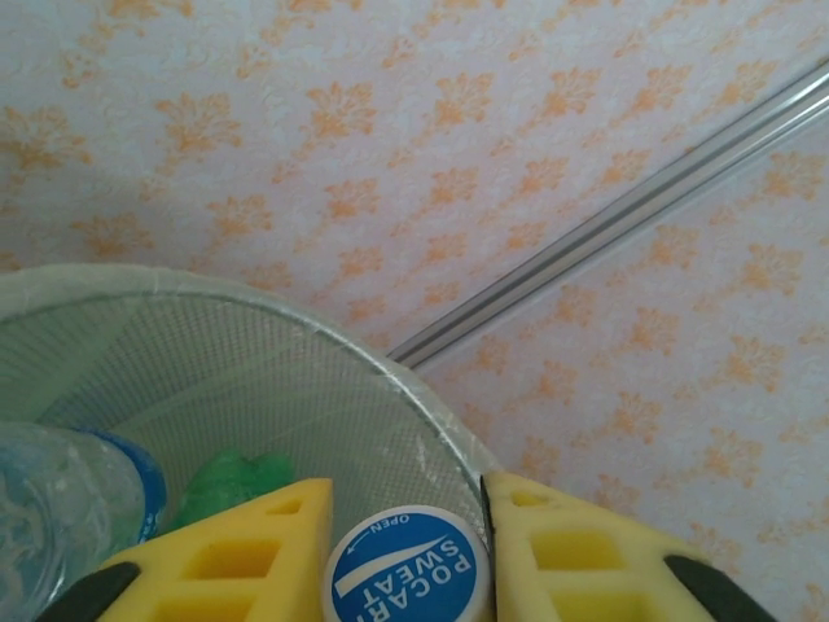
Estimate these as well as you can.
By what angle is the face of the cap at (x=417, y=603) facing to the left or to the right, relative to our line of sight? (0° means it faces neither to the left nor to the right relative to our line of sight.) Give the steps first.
Normal (right, down, forward): [-0.19, -0.72, -0.67]
Result: 11 deg to the left

